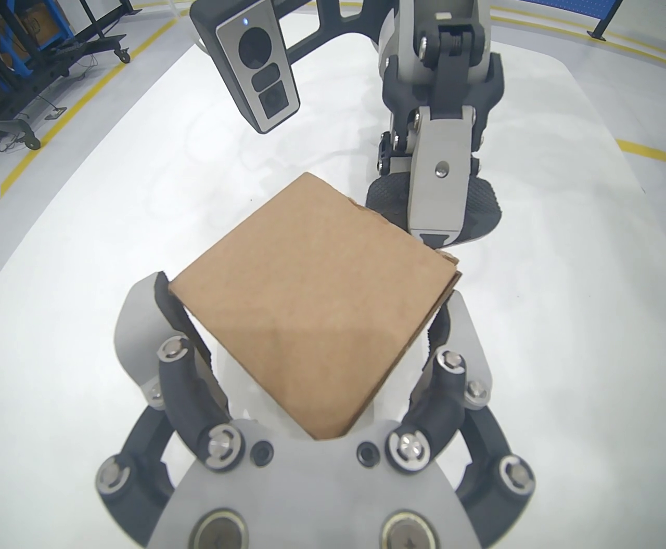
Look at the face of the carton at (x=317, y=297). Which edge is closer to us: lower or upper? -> The lower edge.
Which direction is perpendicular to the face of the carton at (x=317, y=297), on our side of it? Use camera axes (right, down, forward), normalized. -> (0.05, -0.45, -0.89)
